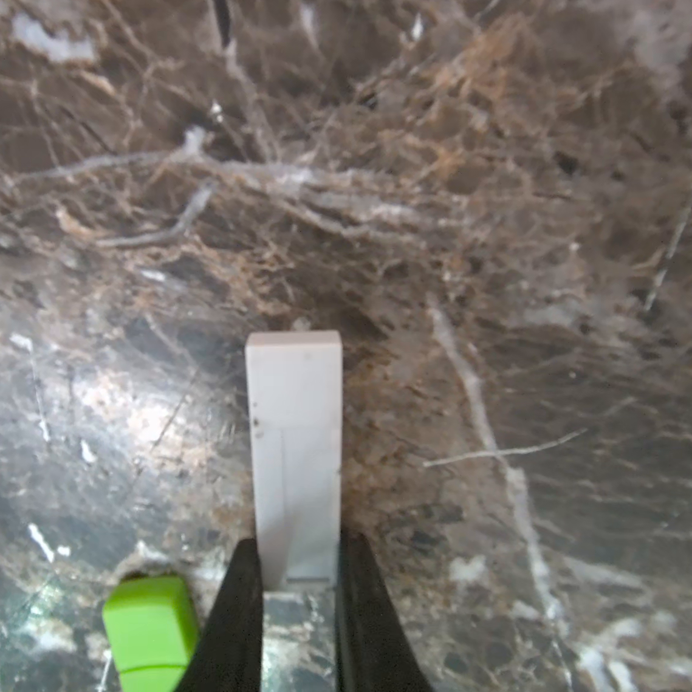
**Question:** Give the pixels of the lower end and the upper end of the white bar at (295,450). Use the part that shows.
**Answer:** (297,589) and (292,331)

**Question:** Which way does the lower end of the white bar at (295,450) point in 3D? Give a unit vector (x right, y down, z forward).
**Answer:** (-0.02, 0.96, 0.29)

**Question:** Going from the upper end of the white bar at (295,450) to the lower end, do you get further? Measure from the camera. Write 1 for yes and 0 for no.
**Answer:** 1

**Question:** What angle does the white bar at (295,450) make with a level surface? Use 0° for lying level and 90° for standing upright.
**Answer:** 1 degree

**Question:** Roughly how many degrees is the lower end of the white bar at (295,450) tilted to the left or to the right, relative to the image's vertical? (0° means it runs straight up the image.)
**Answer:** 1 degree right

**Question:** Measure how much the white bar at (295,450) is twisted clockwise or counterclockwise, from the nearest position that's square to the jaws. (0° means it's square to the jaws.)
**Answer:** 1 degree CCW

